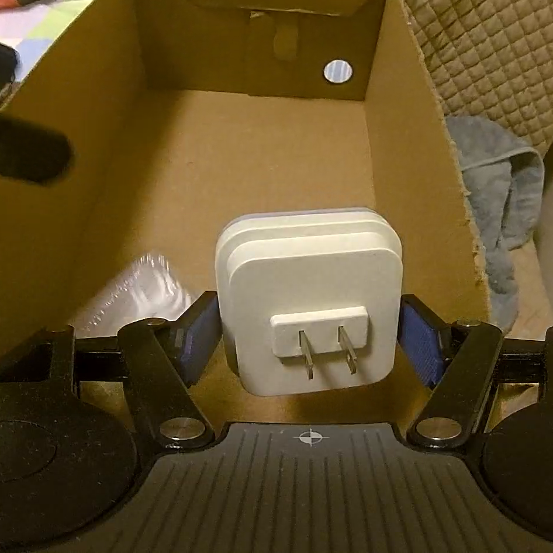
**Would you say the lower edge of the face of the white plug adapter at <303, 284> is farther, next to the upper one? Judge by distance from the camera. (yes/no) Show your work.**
Normal (right, down, forward): (0.03, 0.40, -0.92)
Result: yes

